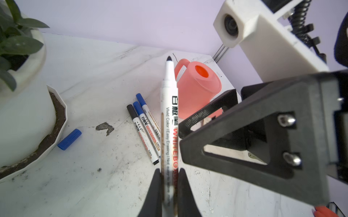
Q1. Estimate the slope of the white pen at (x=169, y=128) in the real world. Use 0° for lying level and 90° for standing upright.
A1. 27 degrees

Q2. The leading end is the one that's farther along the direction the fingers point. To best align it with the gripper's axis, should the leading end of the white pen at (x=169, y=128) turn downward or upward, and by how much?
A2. turn it 57 degrees down

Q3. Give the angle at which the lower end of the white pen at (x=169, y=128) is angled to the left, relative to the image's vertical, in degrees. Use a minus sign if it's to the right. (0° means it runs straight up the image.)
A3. 0

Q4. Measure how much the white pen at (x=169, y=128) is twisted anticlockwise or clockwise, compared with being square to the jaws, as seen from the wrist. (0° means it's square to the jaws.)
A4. 0 degrees

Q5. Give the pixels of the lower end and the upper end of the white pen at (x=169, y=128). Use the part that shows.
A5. (x=170, y=216) and (x=169, y=56)

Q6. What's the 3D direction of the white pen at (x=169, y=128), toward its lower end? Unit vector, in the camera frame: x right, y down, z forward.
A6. [0.01, 0.99, -0.10]

